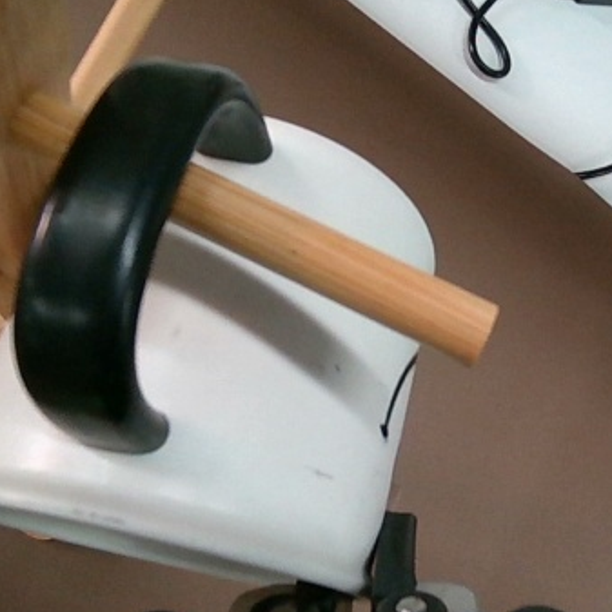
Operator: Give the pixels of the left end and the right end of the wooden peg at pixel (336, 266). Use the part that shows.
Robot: (177, 188) and (487, 339)
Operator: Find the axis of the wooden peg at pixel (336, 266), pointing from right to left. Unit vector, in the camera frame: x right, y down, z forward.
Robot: (-0.87, -0.44, 0.23)
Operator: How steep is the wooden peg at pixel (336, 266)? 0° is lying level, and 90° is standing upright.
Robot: 22°
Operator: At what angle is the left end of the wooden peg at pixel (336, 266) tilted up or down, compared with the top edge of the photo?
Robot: 26° up
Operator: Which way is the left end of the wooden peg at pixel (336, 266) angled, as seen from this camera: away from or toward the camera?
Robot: away from the camera
